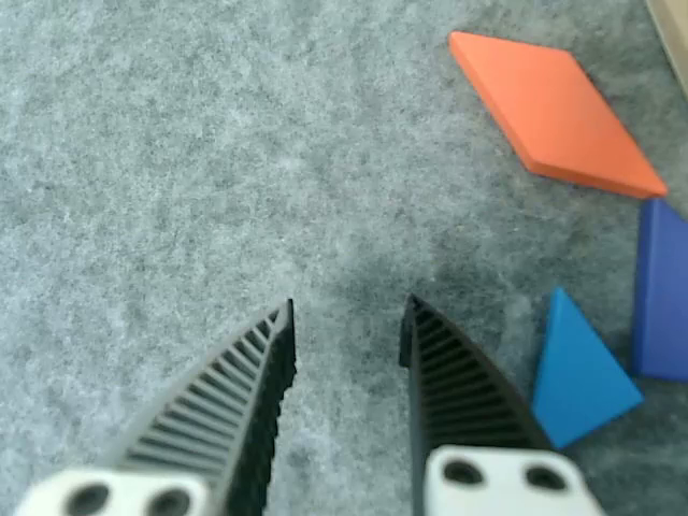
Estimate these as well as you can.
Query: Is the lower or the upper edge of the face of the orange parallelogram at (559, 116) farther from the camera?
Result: upper
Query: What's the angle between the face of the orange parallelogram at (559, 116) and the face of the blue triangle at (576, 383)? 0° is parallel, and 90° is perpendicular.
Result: 4°
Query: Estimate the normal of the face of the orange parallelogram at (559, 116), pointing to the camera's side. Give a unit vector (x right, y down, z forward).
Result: [-0.18, -0.19, -0.97]
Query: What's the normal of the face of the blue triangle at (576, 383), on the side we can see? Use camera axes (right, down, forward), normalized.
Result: [-0.24, -0.15, -0.96]
